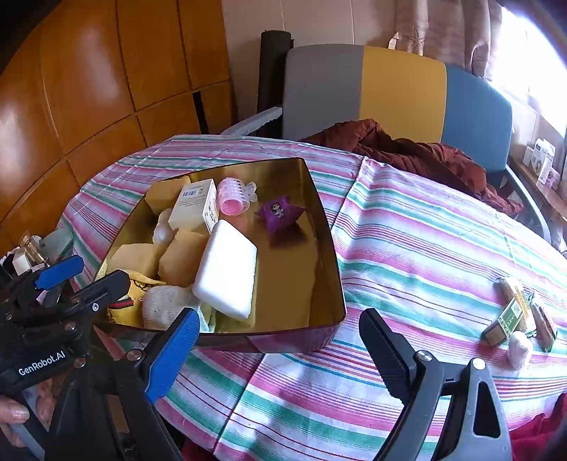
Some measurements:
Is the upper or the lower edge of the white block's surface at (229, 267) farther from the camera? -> upper
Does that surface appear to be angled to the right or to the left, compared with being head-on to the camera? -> right
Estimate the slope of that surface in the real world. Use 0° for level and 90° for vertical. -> 54°
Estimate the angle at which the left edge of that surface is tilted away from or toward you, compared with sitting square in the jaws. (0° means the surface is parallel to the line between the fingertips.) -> toward by 49°
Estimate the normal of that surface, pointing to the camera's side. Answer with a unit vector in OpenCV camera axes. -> x=0.77, y=-0.48, z=-0.42
